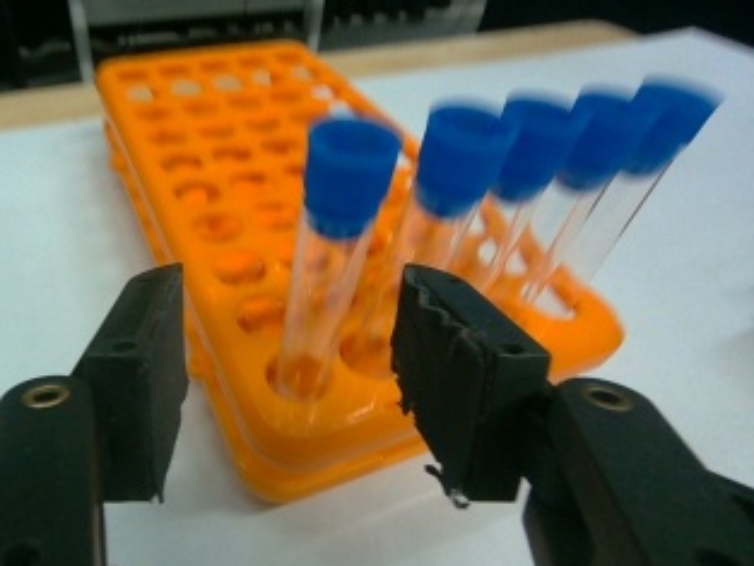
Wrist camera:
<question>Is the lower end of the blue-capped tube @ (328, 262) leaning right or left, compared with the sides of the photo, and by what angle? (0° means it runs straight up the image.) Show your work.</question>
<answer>Ends: lower (293, 399); upper (363, 119)
Result: 14° left</answer>
